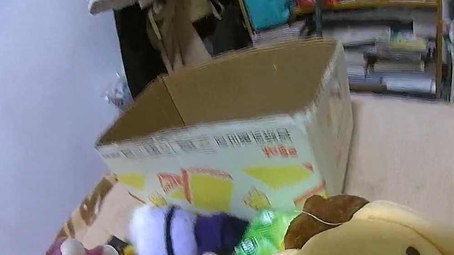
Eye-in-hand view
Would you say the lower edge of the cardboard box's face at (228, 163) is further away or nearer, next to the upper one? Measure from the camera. Further away.
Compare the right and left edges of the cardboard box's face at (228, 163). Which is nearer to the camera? The right edge.
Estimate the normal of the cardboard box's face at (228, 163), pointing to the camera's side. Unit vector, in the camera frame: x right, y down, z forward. (-0.39, 0.62, -0.69)
